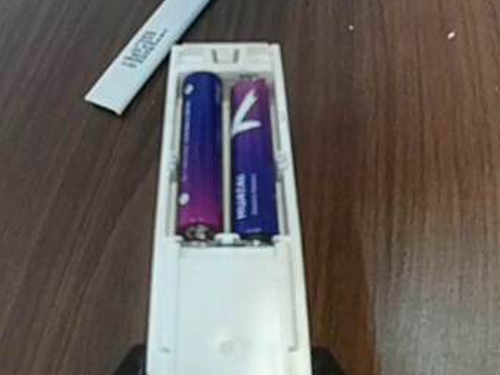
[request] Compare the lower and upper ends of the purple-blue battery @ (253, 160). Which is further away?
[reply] upper
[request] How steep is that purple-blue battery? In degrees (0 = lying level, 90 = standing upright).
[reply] 1 degree
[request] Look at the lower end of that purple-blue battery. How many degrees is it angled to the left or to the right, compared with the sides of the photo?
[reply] 2 degrees right
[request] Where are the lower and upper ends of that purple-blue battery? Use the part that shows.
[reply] (256, 241) and (249, 79)
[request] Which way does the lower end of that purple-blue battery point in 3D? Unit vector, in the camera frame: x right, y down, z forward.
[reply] (0.03, 0.84, -0.54)
